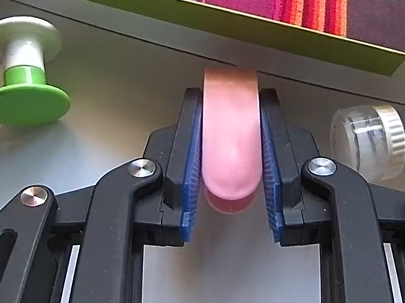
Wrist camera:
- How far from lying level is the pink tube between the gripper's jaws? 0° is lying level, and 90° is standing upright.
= 3°.
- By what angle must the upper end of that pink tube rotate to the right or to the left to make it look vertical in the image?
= Turn it 1° to the right.
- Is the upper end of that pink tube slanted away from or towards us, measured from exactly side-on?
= Away from us.
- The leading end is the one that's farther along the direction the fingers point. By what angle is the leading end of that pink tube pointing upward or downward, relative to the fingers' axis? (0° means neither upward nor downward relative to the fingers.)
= 37° upward.
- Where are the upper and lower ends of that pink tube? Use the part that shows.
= x=229, y=67 and x=233, y=213
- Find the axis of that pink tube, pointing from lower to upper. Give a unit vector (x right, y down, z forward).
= (0.02, -0.97, 0.26)
